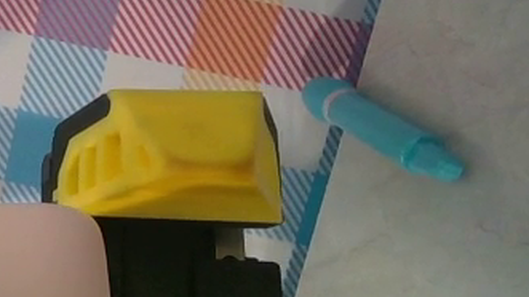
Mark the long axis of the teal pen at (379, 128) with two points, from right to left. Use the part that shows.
(459, 178) and (307, 82)
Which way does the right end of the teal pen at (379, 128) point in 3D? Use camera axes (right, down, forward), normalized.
(0.33, 0.36, -0.87)
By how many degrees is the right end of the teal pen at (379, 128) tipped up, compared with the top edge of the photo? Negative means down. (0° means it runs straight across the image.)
-32
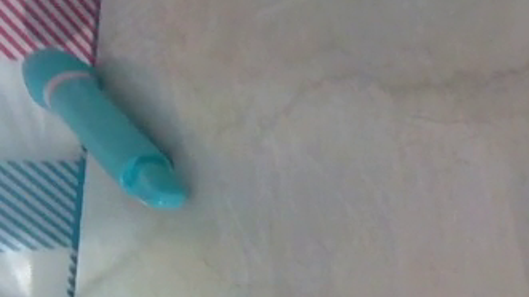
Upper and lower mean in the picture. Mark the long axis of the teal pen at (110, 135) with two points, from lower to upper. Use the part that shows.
(175, 209) and (36, 51)
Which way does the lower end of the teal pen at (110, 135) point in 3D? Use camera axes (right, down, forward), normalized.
(0.48, 0.45, -0.75)
